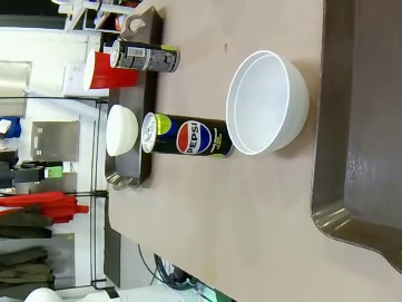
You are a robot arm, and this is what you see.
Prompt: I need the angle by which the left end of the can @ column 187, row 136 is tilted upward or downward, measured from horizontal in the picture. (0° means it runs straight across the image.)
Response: Up by 5°

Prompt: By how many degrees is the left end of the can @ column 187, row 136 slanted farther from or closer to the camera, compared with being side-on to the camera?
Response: Closer by 24°

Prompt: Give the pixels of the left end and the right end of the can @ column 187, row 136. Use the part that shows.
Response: column 141, row 132 and column 233, row 140

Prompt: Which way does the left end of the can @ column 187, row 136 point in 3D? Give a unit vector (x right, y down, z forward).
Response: x=-0.90, y=-0.08, z=-0.43

